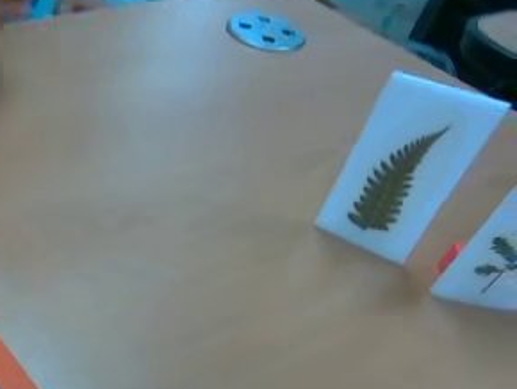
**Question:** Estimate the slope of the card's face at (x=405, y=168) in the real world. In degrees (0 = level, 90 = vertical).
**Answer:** 87 degrees

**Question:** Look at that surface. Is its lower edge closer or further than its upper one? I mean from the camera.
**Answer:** Further

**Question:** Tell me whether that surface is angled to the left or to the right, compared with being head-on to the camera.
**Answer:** To the left

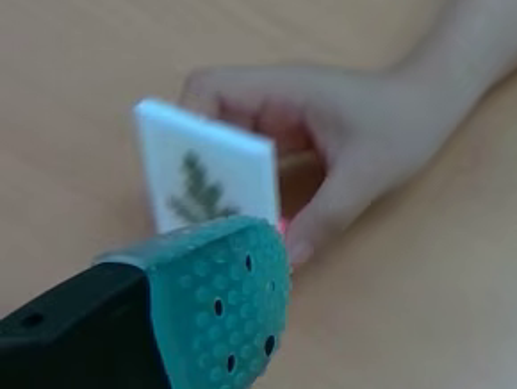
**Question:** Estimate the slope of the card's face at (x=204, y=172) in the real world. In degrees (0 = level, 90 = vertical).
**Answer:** 76 degrees

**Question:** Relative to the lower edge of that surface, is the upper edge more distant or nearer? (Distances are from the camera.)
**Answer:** Nearer

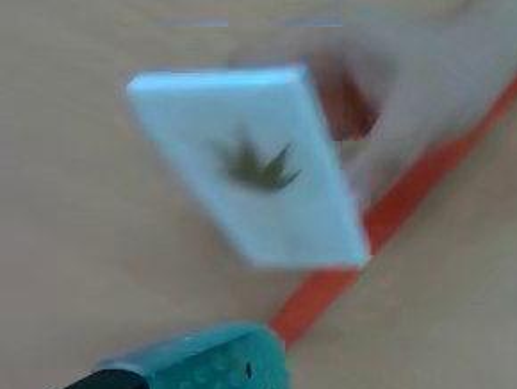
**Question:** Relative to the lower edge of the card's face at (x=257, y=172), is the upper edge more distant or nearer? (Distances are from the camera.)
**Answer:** Nearer

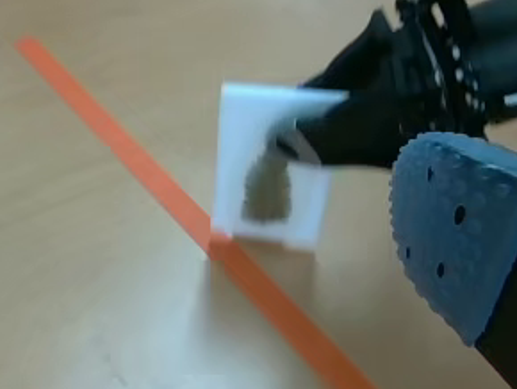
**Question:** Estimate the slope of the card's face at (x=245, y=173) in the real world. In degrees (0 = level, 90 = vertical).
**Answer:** 87 degrees

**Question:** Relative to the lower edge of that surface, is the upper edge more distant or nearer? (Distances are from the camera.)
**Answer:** Nearer

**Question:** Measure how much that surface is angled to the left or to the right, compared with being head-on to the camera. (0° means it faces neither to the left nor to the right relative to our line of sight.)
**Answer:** 7 degrees to the right

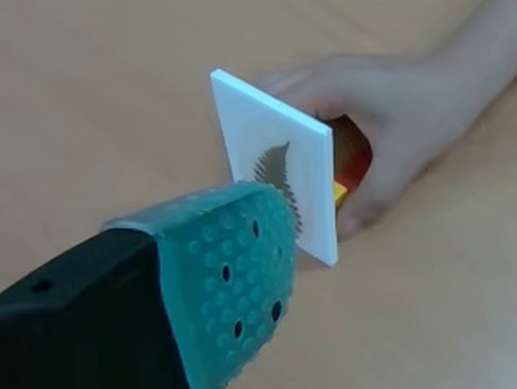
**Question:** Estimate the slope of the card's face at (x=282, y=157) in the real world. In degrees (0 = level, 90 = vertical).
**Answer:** 85 degrees

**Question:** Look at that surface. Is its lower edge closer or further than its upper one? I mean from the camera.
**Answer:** Further

